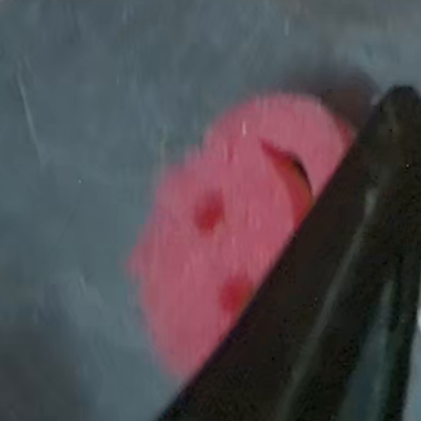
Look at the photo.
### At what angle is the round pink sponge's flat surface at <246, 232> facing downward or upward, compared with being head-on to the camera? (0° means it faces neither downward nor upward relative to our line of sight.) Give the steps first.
Normal (right, down, forward): (-0.57, -0.21, -0.79)
Result: 13 degrees up.

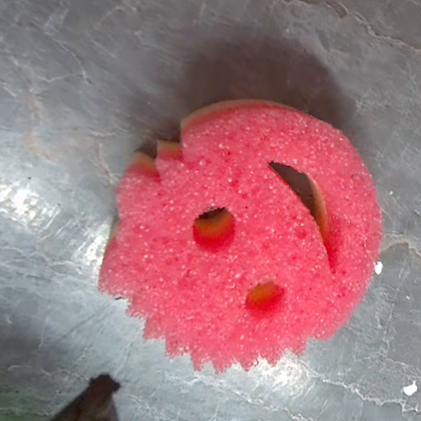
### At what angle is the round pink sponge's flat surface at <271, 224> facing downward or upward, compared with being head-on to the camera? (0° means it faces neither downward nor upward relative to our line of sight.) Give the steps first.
Normal (right, down, forward): (0.10, 0.33, -0.94)
Result: 21 degrees down.

